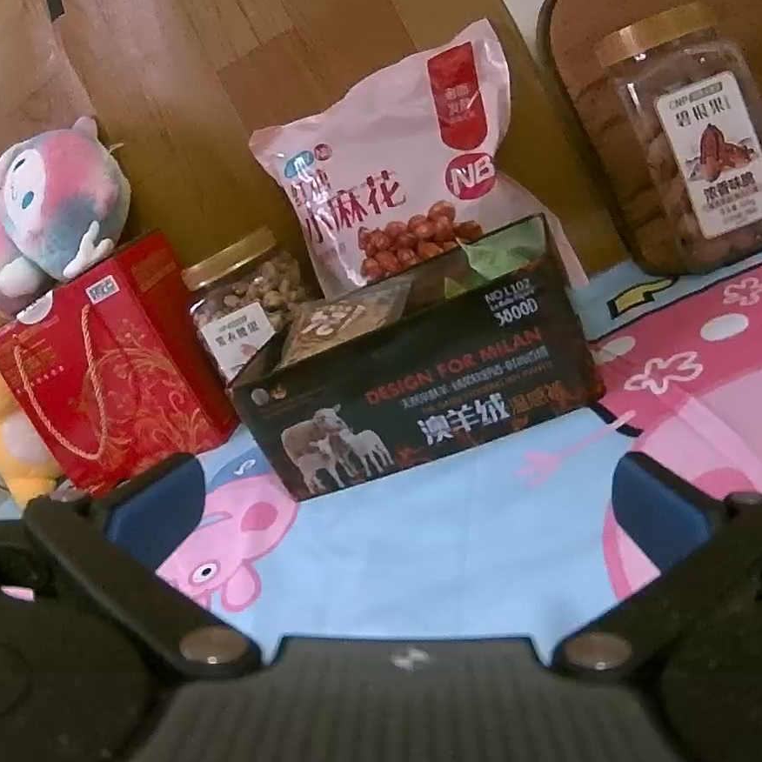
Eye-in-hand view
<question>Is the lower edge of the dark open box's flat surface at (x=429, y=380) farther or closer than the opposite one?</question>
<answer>farther</answer>
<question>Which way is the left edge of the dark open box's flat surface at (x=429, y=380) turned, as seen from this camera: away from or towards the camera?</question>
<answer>away from the camera</answer>
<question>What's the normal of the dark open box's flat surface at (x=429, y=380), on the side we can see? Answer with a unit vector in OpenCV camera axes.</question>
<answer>x=-0.20, y=0.42, z=-0.88</answer>
